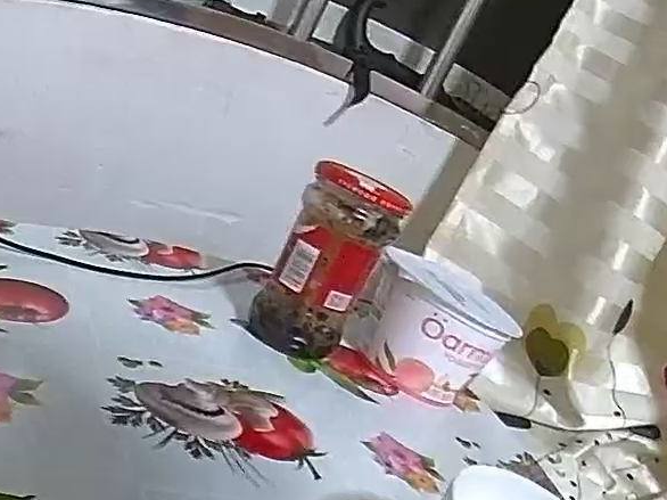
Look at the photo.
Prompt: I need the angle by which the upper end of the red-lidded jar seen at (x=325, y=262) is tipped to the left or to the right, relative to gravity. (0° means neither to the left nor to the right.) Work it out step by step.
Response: Ends: upper (x=372, y=178); lower (x=278, y=349)
Axis, lower to upper (right, down, forward): [0.46, -0.86, -0.20]
Up: [0.43, -0.88, -0.21]
Result: 2 deg right

